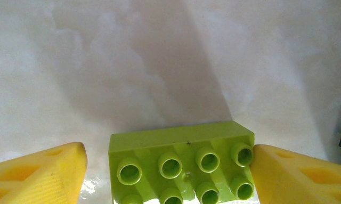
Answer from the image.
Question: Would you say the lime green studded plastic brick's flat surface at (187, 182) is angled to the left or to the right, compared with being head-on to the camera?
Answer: right

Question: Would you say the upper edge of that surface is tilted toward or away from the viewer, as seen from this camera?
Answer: toward

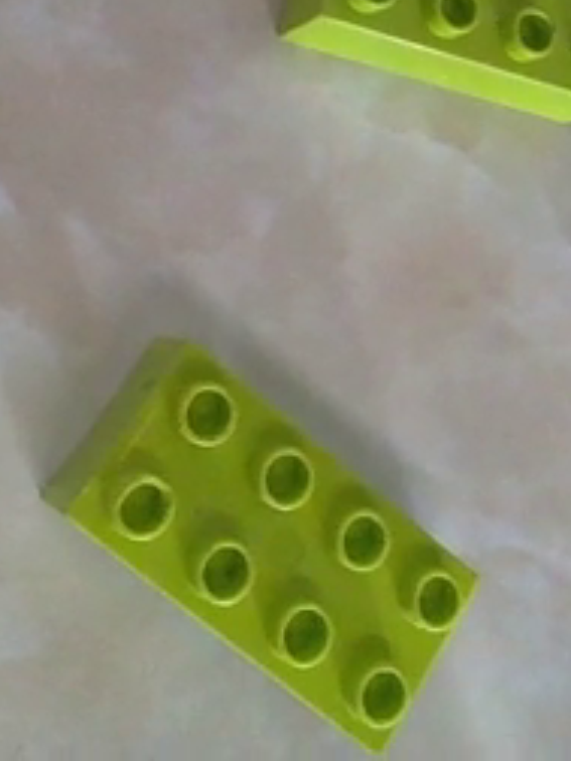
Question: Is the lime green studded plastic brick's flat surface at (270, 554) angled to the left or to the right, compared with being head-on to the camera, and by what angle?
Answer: right by 23 deg

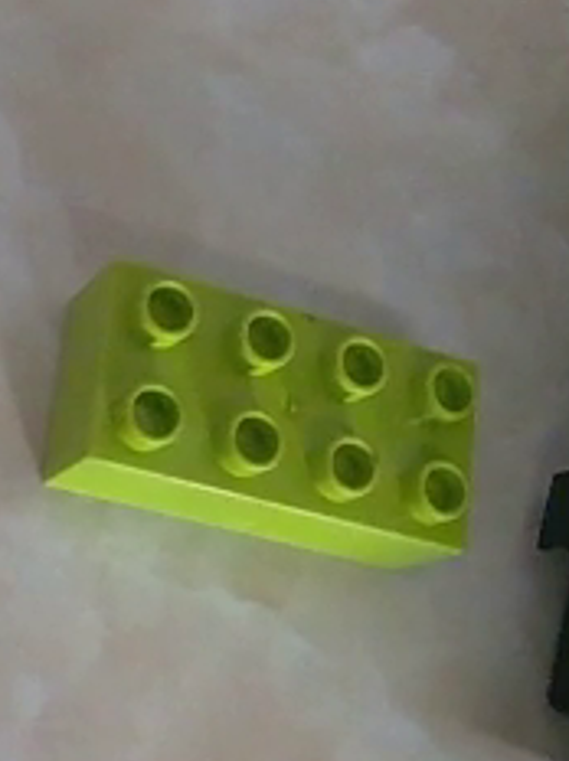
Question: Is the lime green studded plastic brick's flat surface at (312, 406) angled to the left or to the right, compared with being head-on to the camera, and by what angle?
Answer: right by 31 deg

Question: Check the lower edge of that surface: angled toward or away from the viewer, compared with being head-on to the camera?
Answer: toward

